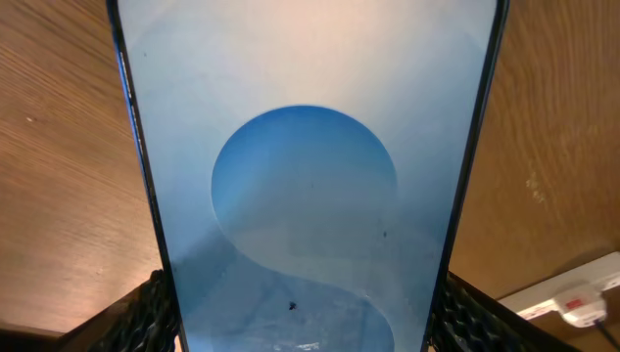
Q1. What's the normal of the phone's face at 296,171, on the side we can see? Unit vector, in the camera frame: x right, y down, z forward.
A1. (-0.01, 0.37, -0.93)

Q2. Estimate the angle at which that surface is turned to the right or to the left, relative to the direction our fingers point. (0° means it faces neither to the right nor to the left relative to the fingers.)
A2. 1° to the left

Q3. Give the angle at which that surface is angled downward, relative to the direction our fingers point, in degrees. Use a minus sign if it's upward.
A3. -4

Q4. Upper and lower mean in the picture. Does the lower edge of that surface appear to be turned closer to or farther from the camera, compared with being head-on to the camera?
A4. Farther from the camera

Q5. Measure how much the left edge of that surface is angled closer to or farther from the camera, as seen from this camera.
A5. 3° farther from the camera

